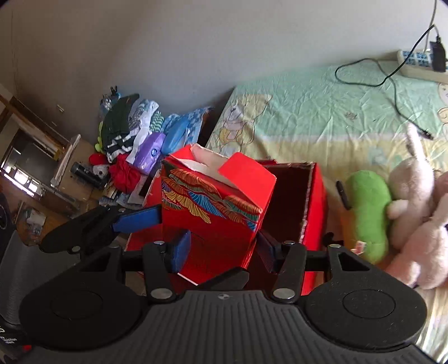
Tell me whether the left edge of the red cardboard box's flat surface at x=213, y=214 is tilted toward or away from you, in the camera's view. away from me
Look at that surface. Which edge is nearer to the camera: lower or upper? the upper edge
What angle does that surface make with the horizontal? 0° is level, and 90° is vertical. 51 degrees
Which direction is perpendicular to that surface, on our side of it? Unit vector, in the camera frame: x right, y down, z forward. (-0.50, 0.36, -0.79)
